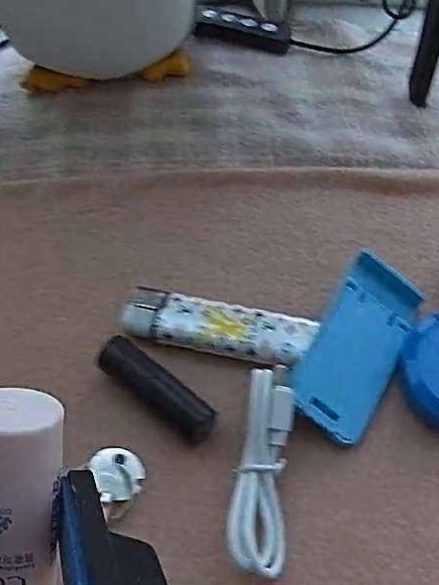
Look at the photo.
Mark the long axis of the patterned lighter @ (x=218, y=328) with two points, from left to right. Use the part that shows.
(x=121, y=309) and (x=314, y=348)

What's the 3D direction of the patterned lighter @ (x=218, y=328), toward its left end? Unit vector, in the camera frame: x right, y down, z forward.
(-0.98, -0.17, 0.11)

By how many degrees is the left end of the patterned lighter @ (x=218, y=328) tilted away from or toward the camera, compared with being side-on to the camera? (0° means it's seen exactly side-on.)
6° away

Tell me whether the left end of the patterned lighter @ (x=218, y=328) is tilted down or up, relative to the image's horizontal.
up

